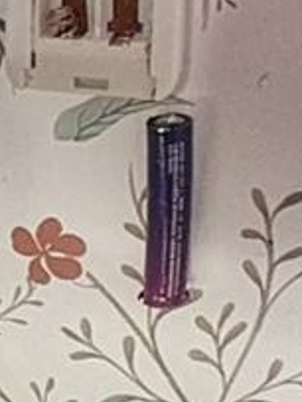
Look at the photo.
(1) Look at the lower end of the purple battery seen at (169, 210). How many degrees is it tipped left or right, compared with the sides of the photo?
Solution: Left by 2 degrees.
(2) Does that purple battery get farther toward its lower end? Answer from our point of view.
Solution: Yes.
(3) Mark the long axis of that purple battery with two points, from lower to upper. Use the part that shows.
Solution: (164, 308) and (169, 113)
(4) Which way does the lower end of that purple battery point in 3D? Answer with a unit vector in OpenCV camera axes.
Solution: (0.02, 0.91, 0.42)
